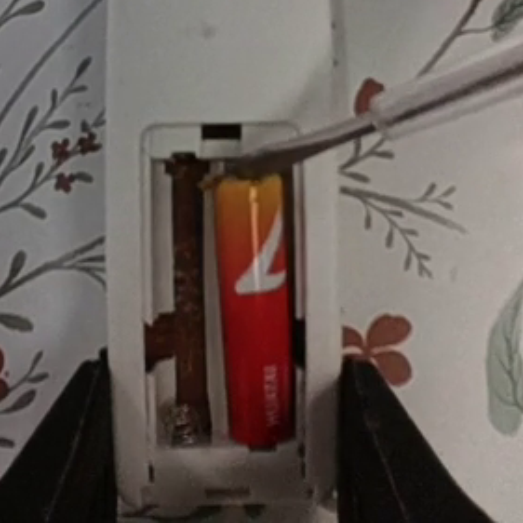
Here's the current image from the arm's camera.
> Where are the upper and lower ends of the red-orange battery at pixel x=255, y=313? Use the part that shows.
x=246, y=178 and x=263, y=447
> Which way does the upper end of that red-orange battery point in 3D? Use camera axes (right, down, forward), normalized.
(-0.07, -0.99, -0.13)
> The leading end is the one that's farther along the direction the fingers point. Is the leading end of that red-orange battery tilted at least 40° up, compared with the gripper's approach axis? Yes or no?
Yes
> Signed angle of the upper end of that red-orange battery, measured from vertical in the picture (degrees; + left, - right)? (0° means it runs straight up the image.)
4
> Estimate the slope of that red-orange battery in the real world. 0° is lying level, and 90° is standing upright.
5°
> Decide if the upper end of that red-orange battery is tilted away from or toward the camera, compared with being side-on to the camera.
Toward
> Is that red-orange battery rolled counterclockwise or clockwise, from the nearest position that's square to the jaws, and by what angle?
4° counterclockwise
